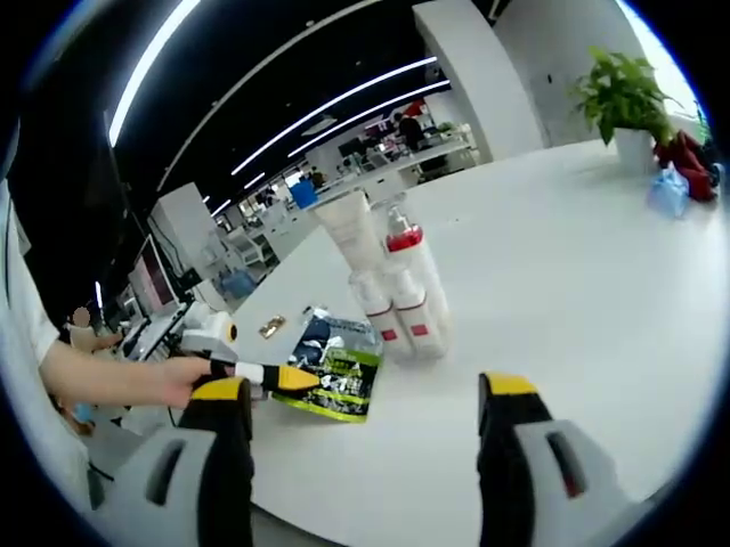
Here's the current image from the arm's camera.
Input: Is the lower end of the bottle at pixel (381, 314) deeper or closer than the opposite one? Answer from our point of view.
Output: Deeper.
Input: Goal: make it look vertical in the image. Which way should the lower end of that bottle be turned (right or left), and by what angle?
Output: Turn it left by 29 degrees.
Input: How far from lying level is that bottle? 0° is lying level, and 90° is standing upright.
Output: 84 degrees.
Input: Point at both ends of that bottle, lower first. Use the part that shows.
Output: (405, 358) and (357, 270)
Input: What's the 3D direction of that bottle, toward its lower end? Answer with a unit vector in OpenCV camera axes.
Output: x=0.45, y=0.84, z=0.32
